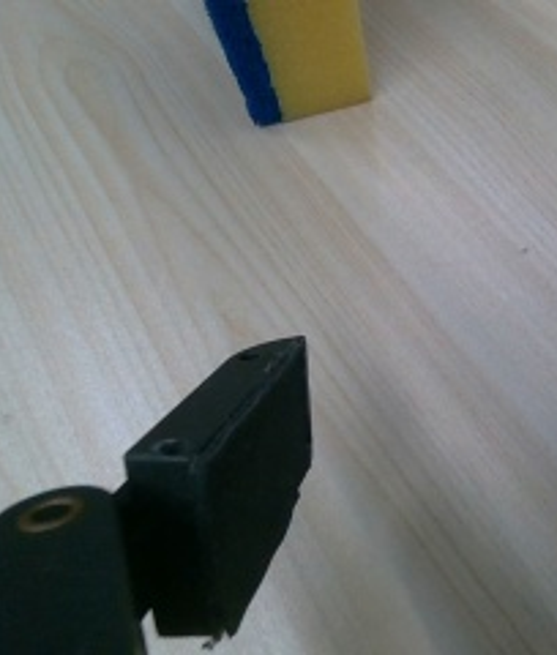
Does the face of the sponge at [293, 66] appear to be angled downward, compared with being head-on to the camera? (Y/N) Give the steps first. Normal (right, down, forward): (0.18, 0.86, -0.47)
Result: Y
